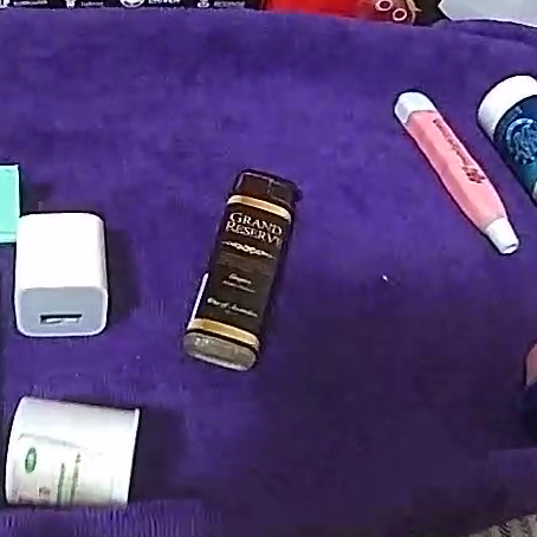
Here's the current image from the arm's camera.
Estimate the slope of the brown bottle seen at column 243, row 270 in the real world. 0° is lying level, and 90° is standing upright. 0 deg.
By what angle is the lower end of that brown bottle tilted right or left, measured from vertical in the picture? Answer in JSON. {"direction": "left", "degrees": 16}
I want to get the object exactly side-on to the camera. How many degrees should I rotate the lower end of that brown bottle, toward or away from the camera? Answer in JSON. {"turn": "away", "degrees": 40}
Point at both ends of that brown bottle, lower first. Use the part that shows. column 214, row 366 and column 271, row 174
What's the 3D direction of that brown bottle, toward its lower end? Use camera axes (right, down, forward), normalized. (-0.20, 0.74, -0.64)
